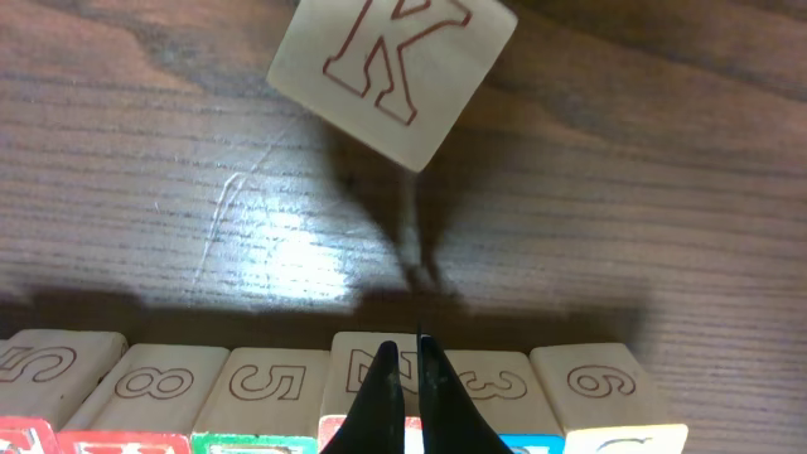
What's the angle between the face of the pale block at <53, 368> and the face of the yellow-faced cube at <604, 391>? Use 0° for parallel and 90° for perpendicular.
4 degrees

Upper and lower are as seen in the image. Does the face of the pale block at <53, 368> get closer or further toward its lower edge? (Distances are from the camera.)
closer

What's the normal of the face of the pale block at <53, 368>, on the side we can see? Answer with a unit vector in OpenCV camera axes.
x=0.07, y=-0.90, z=-0.43

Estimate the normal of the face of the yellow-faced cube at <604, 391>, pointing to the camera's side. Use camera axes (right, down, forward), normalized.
x=0.00, y=-0.90, z=-0.43

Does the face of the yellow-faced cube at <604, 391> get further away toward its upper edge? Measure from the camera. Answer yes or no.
yes

